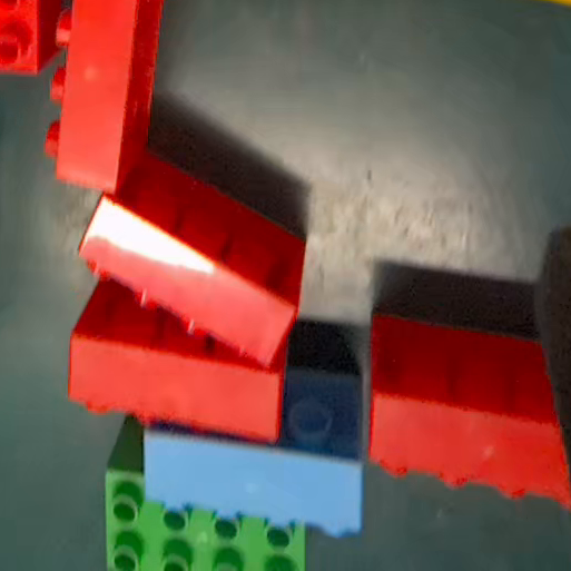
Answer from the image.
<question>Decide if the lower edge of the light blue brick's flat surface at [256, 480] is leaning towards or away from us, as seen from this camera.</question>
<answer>Away from us</answer>
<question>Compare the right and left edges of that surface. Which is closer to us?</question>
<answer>The right edge</answer>
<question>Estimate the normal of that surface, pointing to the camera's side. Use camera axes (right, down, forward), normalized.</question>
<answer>[-0.08, 0.47, -0.88]</answer>
